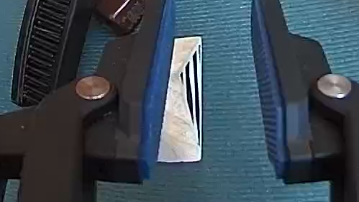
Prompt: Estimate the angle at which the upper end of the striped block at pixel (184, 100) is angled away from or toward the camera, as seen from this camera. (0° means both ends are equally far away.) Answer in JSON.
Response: {"direction": "away", "degrees": 17}

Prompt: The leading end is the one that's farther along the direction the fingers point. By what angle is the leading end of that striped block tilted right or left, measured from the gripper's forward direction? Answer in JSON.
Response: {"direction": "right", "degrees": 2}

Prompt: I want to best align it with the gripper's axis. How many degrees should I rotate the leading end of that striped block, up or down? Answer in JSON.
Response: {"turn": "down", "degrees": 31}

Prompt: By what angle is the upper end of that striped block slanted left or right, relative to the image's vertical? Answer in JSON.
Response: {"direction": "right", "degrees": 4}

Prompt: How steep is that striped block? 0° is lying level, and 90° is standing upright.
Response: 1 deg

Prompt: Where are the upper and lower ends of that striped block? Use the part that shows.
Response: (188, 36) and (179, 164)

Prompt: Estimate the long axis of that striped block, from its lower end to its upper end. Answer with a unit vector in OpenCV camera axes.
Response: (0.07, -0.96, 0.28)

